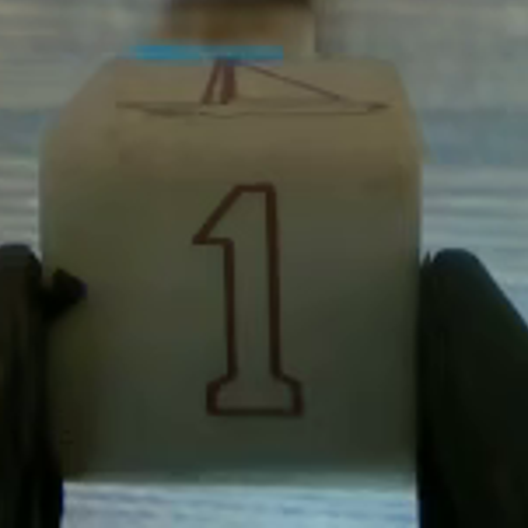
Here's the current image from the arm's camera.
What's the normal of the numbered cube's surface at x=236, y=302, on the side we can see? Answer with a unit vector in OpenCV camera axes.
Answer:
(-0.03, 0.21, -0.98)
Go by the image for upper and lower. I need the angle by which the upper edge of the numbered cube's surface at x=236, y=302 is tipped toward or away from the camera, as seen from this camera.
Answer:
toward by 14 deg
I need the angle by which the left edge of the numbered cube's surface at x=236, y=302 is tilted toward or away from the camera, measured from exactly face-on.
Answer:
away by 3 deg
